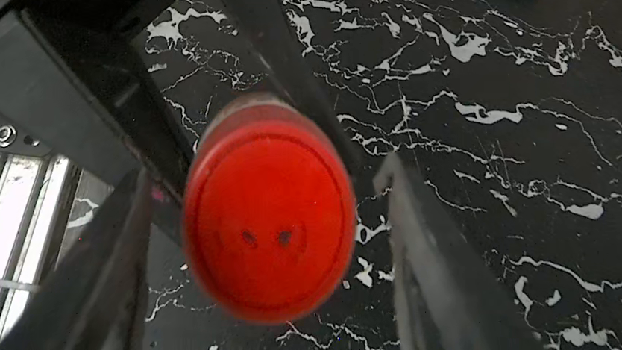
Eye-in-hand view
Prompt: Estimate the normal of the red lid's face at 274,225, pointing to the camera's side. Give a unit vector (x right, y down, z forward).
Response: x=0.09, y=0.40, z=-0.91

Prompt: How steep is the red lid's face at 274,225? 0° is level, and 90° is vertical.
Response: 35°

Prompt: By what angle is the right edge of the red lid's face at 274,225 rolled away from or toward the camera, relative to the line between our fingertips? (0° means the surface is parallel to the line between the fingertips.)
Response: 1° away from the camera

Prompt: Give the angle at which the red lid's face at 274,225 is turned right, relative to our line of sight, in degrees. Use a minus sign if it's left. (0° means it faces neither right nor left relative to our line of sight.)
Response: 1

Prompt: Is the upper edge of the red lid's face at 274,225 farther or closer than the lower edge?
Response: Closer

